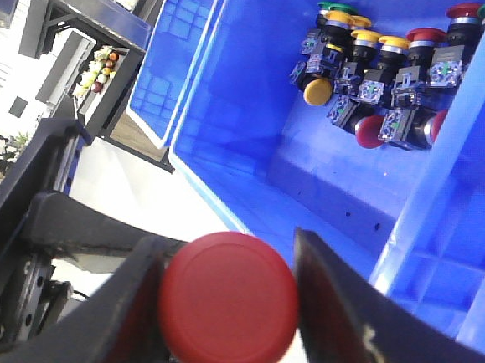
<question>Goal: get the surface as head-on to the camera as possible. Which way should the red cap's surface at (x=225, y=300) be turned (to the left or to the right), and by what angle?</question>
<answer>turn it to the left by 5 deg</answer>
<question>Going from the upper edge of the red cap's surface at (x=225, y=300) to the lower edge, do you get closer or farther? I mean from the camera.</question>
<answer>closer</answer>
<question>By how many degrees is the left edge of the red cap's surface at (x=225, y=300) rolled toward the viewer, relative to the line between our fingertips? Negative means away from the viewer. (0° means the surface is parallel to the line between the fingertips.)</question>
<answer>6</answer>
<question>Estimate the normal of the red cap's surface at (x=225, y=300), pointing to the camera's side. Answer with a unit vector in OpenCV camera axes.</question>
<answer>(0.12, -0.40, -0.91)</answer>
